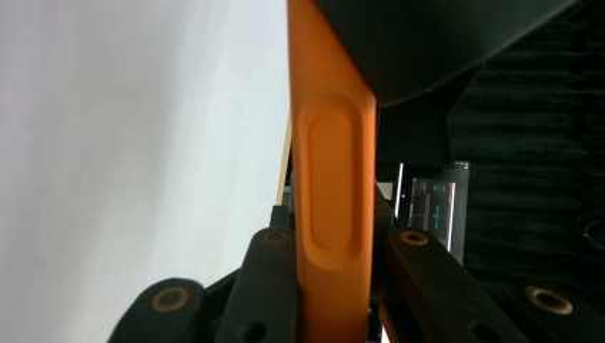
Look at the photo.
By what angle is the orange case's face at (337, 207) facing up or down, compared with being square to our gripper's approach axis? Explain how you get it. Normal (right, down, forward): (0.00, 0.27, -0.96)
Fingers: (-0.01, -0.31, 0.95)
Result: 2° up
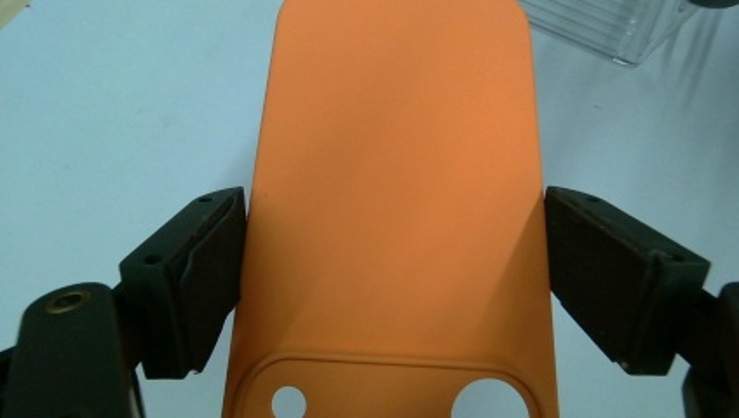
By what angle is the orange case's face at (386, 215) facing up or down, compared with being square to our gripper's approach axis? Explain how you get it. Normal (right, down, forward): (0.00, -0.26, -0.97)
Fingers: (0.00, -0.30, 0.95)
Result: 32° up
